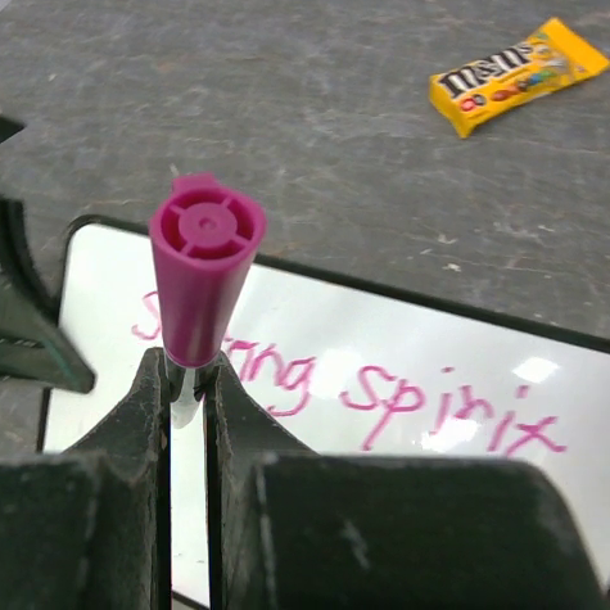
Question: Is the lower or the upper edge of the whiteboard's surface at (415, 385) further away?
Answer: The lower edge

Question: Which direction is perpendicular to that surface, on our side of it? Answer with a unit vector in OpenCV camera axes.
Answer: [-0.16, 0.16, -0.97]

